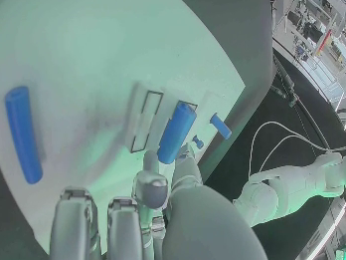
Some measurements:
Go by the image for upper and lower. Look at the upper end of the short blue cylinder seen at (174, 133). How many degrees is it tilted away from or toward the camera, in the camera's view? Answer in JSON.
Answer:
{"direction": "toward", "degrees": 20}
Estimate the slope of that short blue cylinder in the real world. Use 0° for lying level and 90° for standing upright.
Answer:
0 degrees
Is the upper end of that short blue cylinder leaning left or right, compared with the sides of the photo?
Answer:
right
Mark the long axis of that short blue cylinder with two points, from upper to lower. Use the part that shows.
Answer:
(189, 105) and (160, 161)
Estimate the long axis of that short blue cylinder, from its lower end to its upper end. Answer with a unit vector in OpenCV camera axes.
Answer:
(0.49, -0.81, -0.32)
